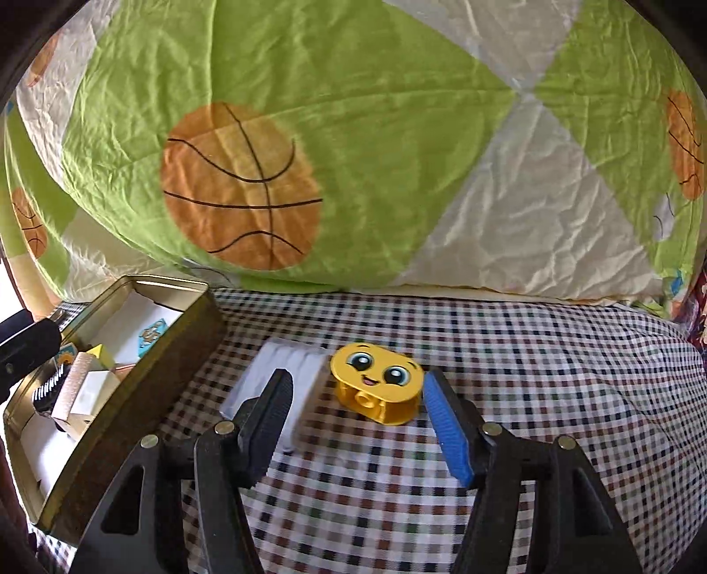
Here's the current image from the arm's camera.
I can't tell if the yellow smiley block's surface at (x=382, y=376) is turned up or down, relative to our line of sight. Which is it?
Up.
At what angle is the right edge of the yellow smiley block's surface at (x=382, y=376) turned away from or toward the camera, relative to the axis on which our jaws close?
5° toward.
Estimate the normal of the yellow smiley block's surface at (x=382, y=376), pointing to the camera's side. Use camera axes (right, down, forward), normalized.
x=-0.08, y=-0.81, z=-0.58
